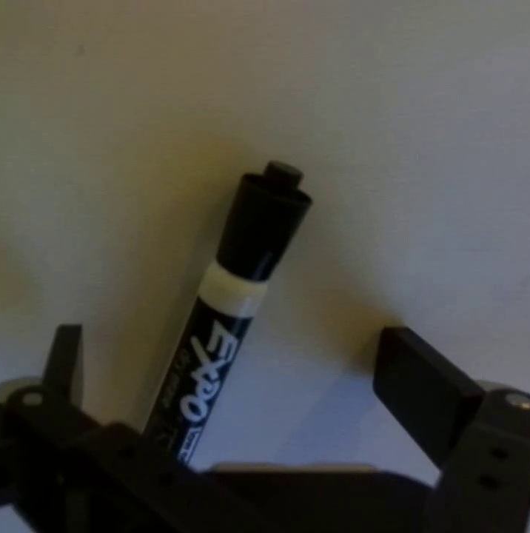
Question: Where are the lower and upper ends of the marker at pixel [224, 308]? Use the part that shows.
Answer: [162, 452] and [285, 164]

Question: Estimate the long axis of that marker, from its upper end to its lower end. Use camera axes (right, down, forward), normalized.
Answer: x=-0.37, y=0.85, z=0.37

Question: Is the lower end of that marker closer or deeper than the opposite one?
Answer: deeper

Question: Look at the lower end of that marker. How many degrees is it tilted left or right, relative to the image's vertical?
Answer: 23° left

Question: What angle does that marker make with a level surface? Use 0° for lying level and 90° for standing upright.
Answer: 0°

